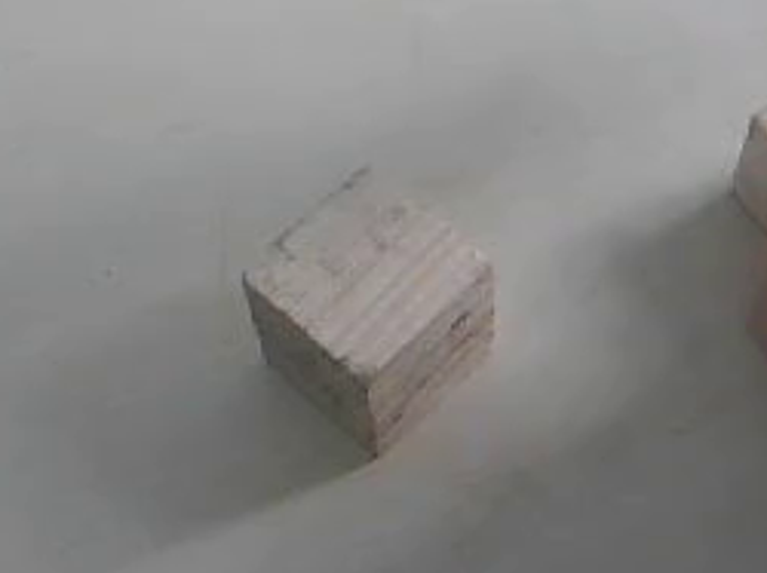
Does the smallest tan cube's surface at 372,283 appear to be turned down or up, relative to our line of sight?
up
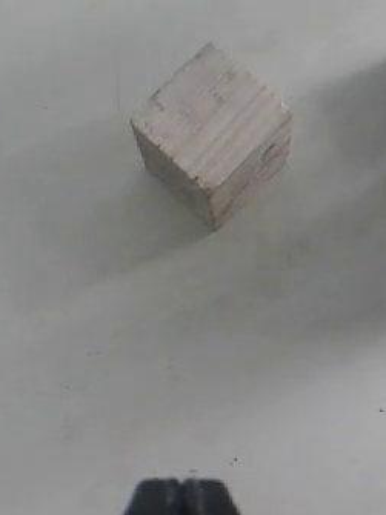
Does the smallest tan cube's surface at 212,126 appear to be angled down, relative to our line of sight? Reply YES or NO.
NO
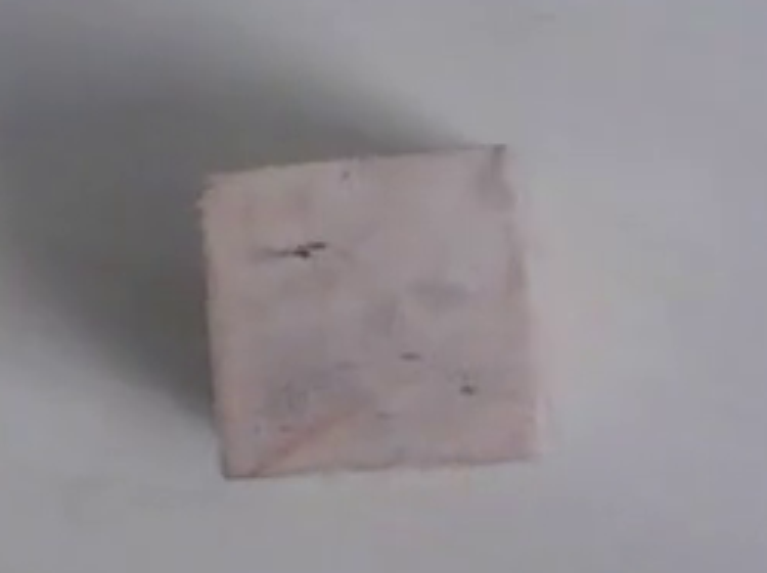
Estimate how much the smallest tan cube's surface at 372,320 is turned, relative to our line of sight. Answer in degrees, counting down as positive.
-2
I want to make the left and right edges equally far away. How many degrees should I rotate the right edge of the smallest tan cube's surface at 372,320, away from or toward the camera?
turn it 11 degrees away from the camera
